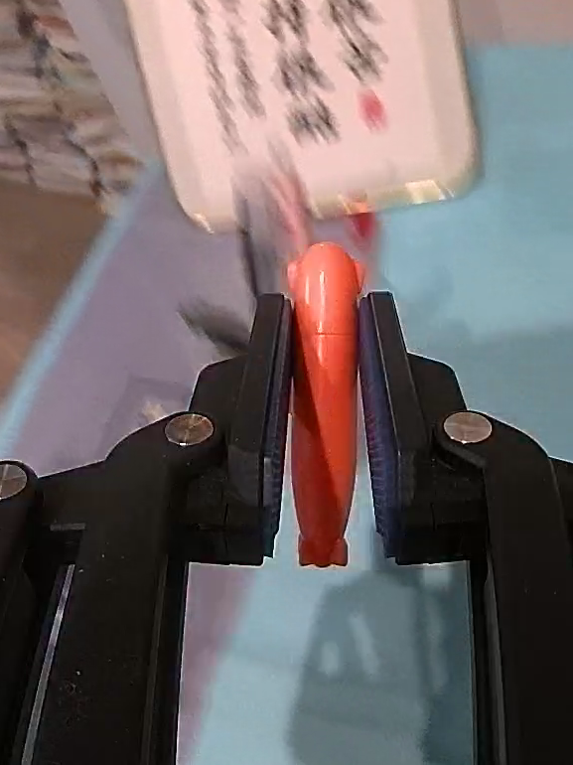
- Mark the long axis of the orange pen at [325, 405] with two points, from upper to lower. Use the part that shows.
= [326, 242] and [324, 565]
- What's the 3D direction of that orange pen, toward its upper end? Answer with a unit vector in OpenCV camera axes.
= [0.01, -1.00, -0.10]
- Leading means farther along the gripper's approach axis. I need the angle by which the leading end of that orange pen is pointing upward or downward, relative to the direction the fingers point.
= 59° up
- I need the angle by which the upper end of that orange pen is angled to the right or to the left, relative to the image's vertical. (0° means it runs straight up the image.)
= 0°
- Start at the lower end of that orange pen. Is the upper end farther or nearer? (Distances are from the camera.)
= nearer
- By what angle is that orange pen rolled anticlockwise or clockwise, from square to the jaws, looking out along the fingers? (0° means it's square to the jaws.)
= 0°
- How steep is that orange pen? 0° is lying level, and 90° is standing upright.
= 31°
